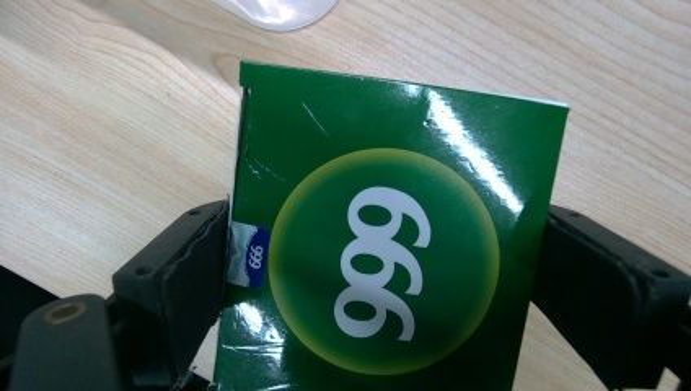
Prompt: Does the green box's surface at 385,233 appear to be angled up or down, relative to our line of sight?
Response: Down

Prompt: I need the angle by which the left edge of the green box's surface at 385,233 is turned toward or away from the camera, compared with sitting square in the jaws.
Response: 3° away from the camera

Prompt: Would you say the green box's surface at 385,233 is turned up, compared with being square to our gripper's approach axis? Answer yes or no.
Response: Yes

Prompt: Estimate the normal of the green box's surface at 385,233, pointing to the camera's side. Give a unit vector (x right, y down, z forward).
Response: x=-0.05, y=0.13, z=-0.99

